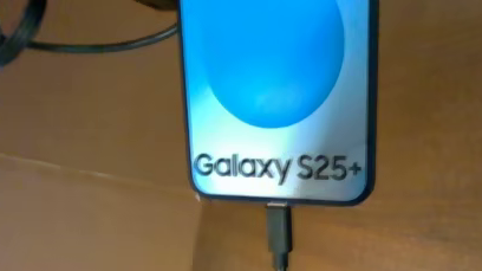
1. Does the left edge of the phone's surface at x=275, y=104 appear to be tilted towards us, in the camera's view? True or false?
false
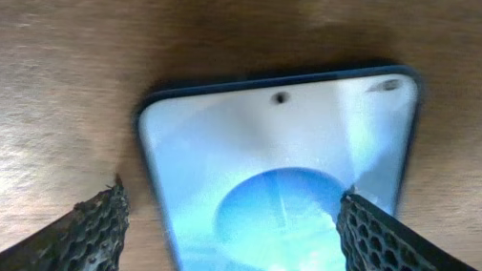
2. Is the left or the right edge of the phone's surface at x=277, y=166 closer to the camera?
left
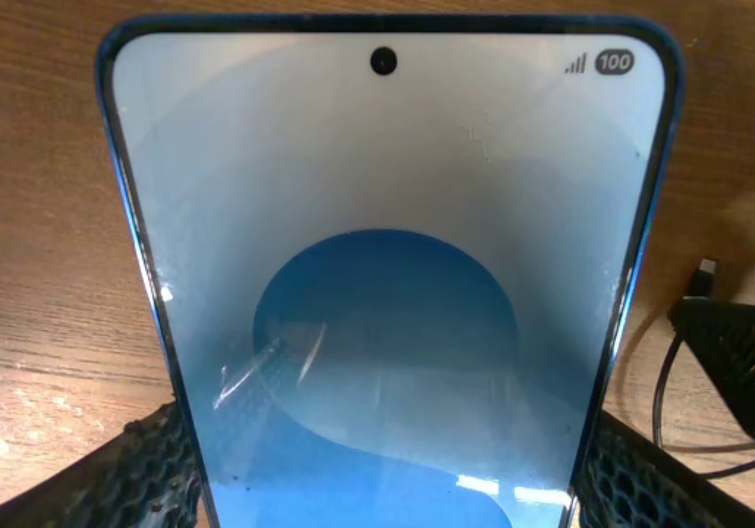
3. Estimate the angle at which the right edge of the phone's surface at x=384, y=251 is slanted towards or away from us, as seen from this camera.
towards by 4 degrees
